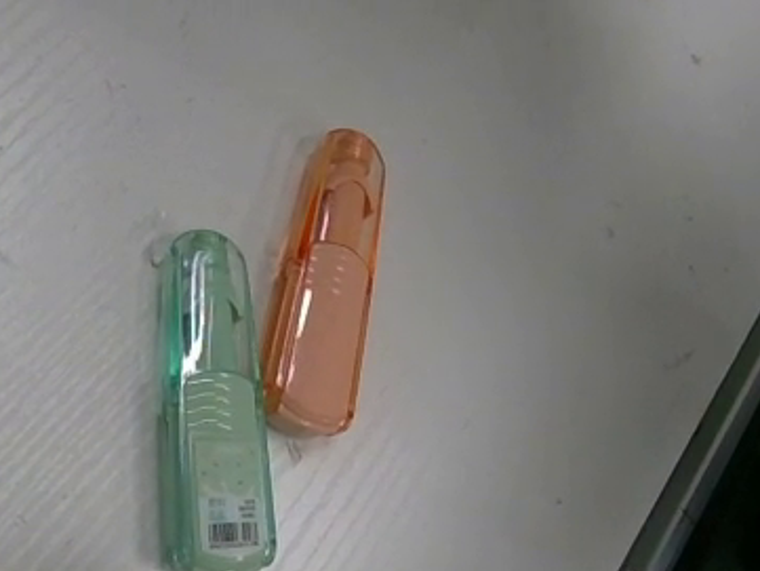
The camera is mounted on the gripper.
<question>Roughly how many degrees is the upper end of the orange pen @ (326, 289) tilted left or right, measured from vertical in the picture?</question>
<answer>right by 11 degrees</answer>
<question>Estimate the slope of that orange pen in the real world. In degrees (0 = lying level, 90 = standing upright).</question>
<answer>1 degree</answer>
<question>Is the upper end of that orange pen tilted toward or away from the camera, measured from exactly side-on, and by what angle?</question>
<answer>away from the camera by 27 degrees</answer>
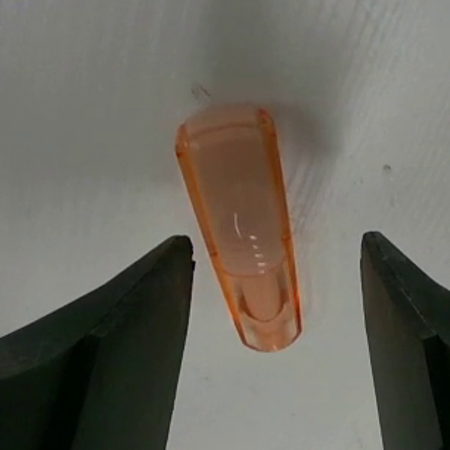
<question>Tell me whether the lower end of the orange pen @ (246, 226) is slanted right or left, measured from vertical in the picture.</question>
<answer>right</answer>
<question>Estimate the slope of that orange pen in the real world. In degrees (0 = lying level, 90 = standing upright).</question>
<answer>1 degree</answer>
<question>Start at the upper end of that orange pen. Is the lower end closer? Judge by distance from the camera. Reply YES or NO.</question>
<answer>NO</answer>
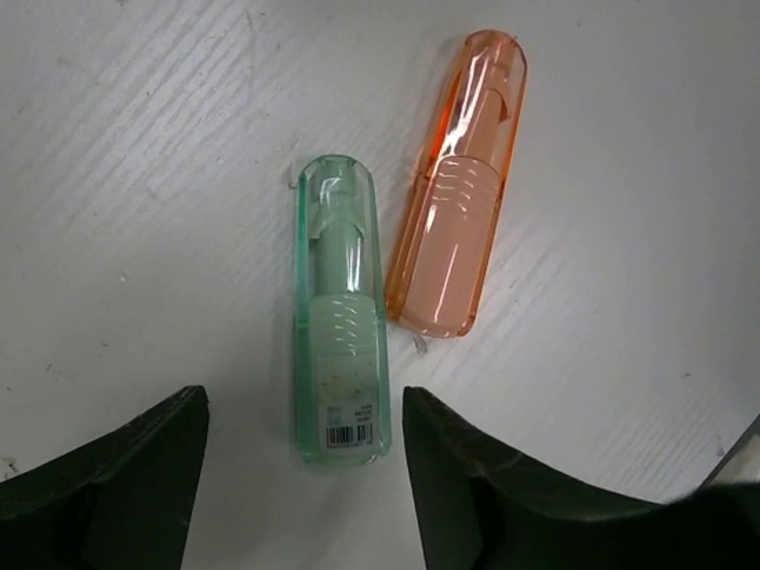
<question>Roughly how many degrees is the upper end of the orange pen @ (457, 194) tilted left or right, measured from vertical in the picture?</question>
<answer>right by 15 degrees</answer>
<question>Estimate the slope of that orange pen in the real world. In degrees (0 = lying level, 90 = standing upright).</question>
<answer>1 degree</answer>
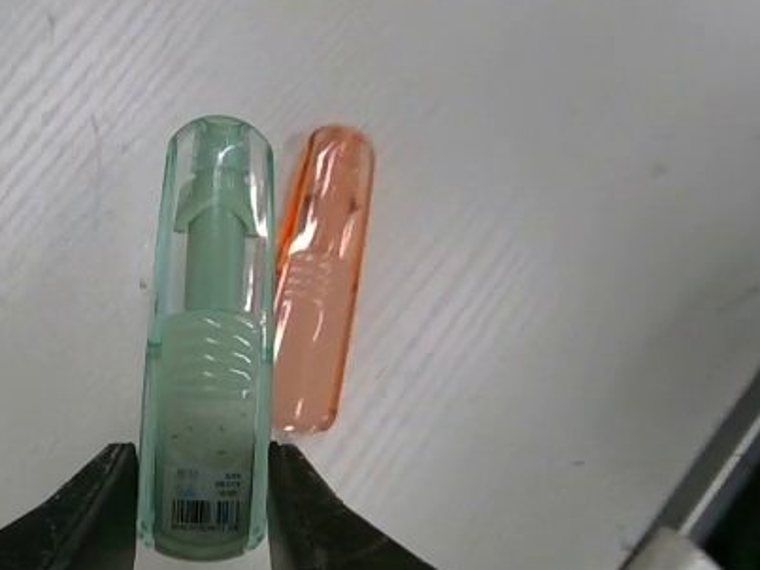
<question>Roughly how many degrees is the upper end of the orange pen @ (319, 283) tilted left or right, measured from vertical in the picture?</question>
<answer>right by 5 degrees</answer>
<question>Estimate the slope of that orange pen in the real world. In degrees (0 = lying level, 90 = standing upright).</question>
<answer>2 degrees</answer>
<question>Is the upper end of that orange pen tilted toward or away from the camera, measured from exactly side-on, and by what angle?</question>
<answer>away from the camera by 8 degrees</answer>
